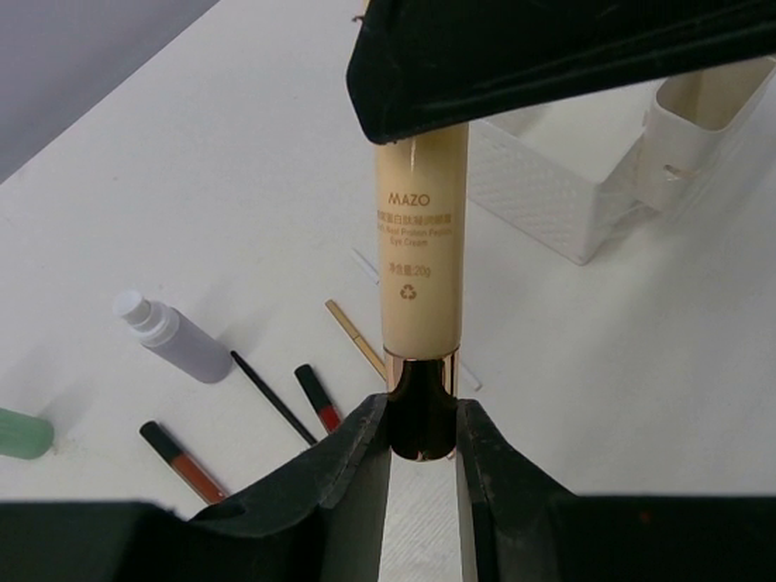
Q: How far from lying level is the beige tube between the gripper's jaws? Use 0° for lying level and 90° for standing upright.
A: 46°
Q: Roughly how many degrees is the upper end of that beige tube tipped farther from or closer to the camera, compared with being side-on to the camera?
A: Closer by 22°
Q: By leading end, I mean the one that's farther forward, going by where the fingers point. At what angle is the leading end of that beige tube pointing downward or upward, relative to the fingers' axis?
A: Up by 65°
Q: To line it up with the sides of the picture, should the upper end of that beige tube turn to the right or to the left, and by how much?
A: 0°
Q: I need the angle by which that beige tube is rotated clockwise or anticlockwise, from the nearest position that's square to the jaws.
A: Clockwise by 1°
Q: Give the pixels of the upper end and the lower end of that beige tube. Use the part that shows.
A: x=422, y=125 and x=422, y=458
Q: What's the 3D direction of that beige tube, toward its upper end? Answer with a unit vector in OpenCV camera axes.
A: x=-0.02, y=-0.94, z=-0.34
